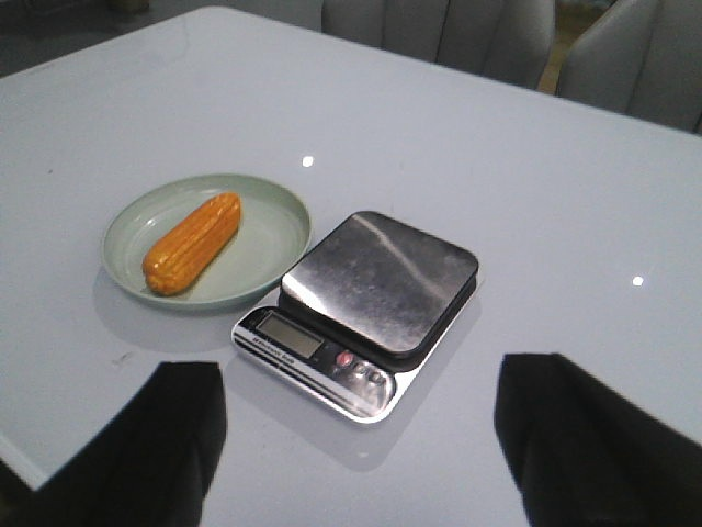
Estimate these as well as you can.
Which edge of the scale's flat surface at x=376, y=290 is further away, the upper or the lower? The upper edge.
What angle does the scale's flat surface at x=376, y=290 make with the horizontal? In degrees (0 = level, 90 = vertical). 1°.
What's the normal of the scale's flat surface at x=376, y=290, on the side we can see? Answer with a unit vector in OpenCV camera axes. [0.01, -0.74, -0.67]
